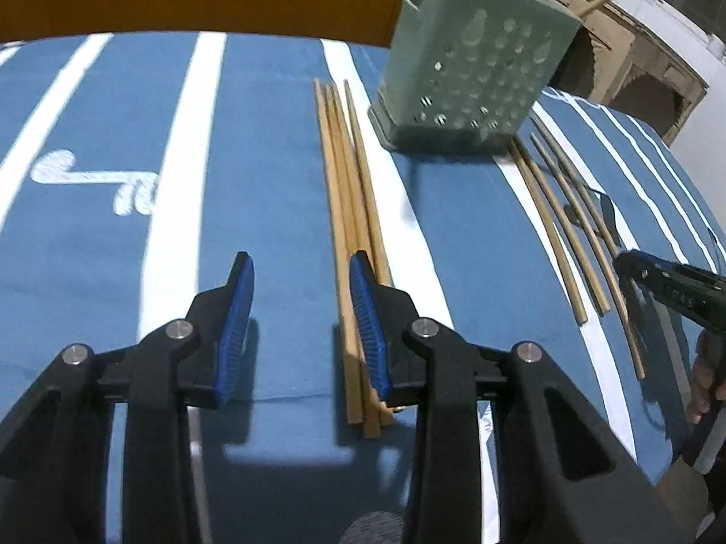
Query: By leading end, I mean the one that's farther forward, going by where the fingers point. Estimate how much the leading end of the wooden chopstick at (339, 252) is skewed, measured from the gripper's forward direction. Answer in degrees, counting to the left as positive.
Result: 2
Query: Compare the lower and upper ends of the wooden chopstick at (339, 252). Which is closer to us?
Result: Lower.
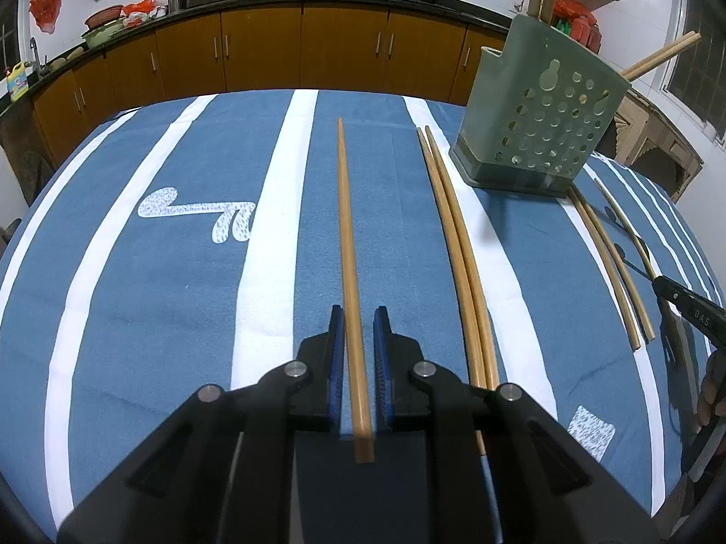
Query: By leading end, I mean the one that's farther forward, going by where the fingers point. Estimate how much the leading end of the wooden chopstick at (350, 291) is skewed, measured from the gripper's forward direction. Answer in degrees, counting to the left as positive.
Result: 5
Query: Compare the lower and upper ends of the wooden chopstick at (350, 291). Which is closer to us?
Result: Lower.
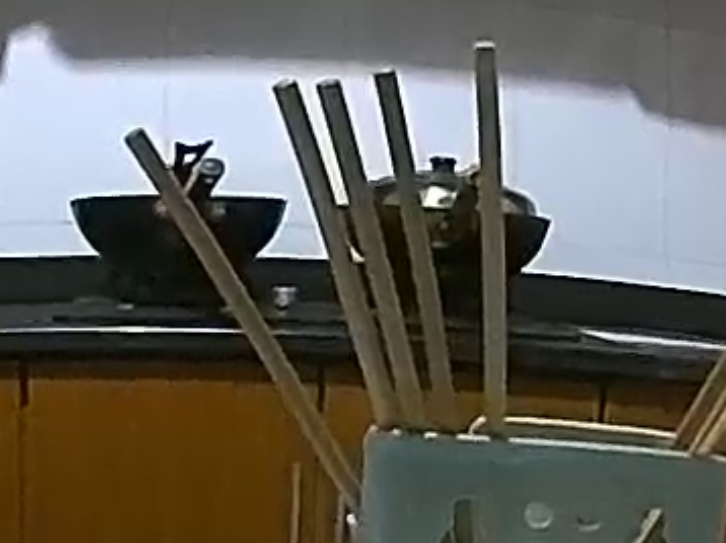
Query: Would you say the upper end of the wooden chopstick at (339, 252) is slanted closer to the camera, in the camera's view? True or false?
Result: True.
